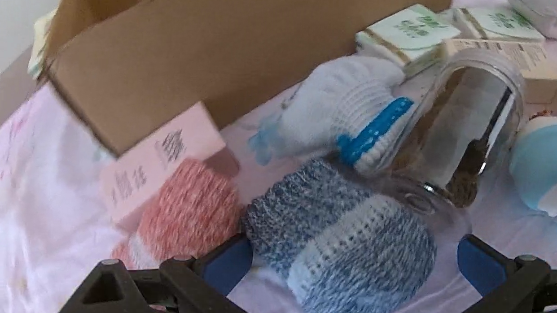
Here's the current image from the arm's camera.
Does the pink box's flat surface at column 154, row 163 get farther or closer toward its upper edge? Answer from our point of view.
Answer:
Farther.
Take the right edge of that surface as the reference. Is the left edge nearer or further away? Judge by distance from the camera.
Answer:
Further away.
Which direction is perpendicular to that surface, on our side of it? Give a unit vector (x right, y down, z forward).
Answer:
(-0.20, -0.47, -0.86)
